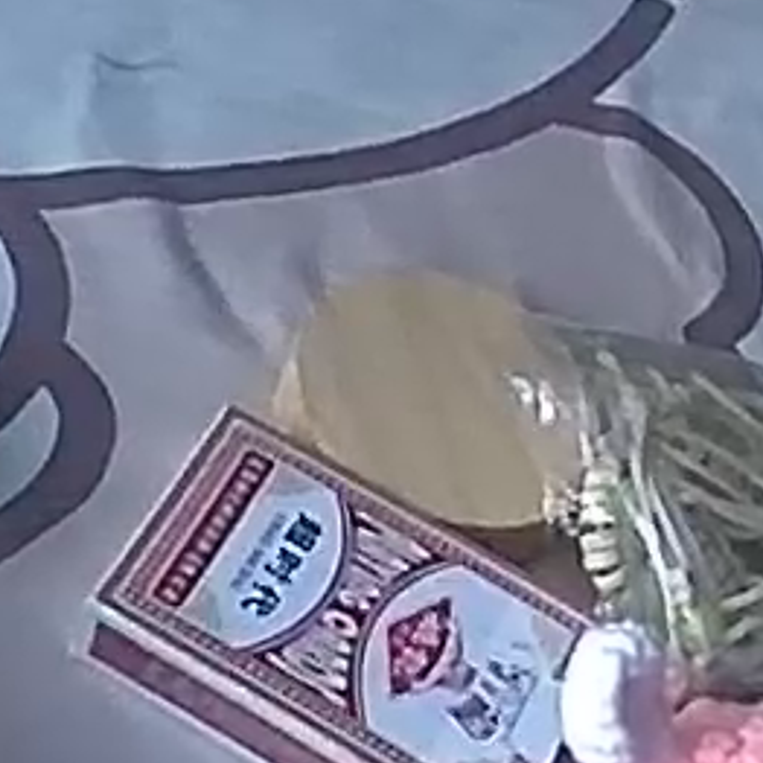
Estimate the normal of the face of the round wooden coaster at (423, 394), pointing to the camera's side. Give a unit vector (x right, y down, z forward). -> x=0.26, y=-0.66, z=-0.71
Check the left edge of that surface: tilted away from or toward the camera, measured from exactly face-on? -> toward the camera
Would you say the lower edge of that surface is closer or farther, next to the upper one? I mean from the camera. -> closer
